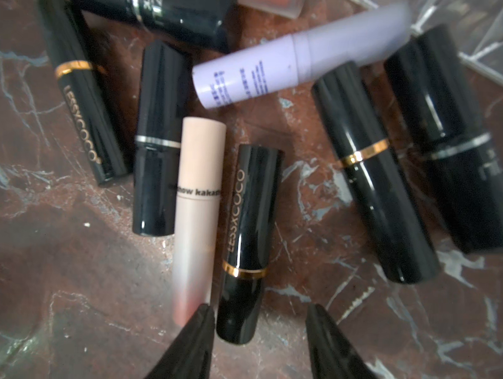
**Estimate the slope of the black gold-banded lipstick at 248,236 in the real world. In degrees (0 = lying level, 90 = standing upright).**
2°

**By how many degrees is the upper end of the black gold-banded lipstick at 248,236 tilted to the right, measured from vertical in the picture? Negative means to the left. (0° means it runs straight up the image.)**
7

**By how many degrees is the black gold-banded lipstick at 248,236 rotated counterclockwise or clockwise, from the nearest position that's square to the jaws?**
8° CW

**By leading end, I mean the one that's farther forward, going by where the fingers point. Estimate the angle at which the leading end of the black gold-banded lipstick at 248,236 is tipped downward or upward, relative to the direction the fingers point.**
67° up

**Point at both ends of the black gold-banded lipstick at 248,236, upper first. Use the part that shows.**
259,145 and 235,344

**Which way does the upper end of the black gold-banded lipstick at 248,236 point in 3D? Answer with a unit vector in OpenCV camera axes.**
[0.13, -0.99, -0.07]

